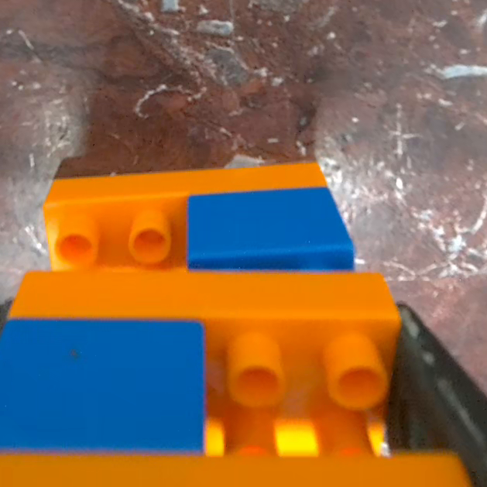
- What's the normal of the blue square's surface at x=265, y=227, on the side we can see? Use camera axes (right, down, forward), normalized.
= x=0.01, y=-0.67, z=-0.74
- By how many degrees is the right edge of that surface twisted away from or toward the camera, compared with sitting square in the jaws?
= toward the camera by 3 degrees
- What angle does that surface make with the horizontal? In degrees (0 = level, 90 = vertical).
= 79 degrees
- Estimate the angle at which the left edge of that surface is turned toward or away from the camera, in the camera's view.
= toward the camera by 2 degrees
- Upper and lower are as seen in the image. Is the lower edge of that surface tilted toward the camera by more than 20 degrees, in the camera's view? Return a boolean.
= true
